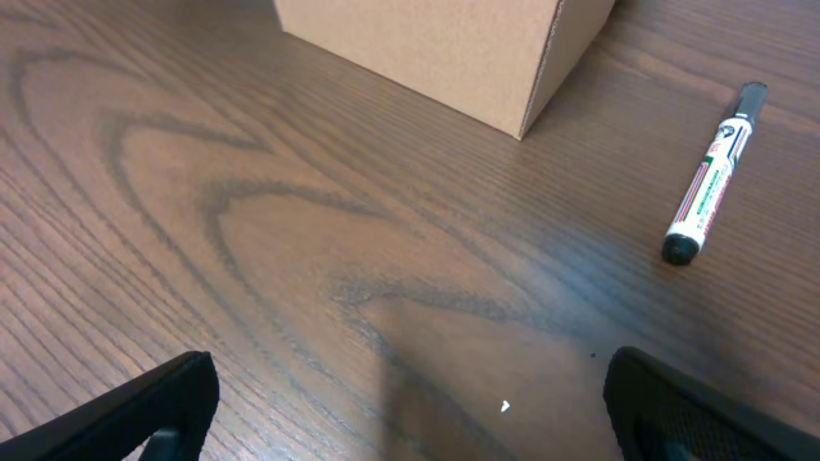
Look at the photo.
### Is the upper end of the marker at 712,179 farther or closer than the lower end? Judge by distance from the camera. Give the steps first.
Ends: upper 760,83; lower 671,263
Axis, lower to upper (right, down, forward): x=0.61, y=-0.68, z=0.40
Result: Farther.

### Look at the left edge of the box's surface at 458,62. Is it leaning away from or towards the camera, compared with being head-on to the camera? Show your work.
Normal (right, down, forward): x=-0.57, y=0.74, z=-0.35
Result: Away from the camera.

